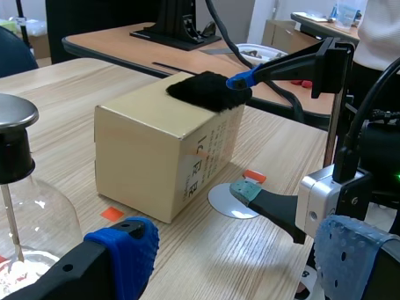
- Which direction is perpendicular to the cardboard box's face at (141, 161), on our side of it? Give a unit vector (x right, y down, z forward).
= (-0.43, 0.35, -0.83)
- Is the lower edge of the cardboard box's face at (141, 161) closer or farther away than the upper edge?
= Farther away.
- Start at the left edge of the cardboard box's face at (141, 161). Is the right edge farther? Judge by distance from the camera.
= No.
